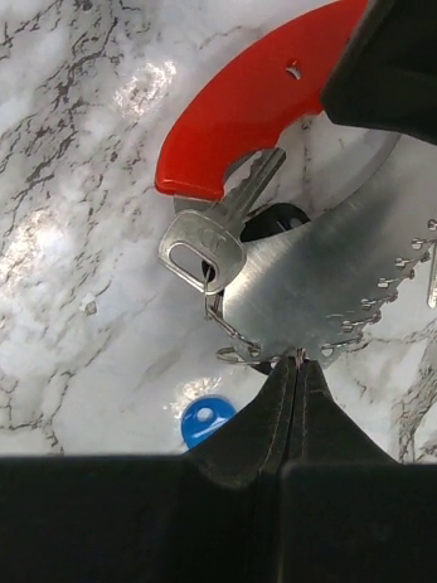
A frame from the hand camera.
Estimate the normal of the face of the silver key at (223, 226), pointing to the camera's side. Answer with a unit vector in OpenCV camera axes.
[0.02, -0.15, -0.99]
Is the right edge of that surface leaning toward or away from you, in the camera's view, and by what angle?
Away by 2 degrees.
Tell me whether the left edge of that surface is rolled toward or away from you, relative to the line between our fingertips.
Toward.
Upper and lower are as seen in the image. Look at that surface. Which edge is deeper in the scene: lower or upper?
Upper.
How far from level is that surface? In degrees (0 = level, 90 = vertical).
20 degrees.
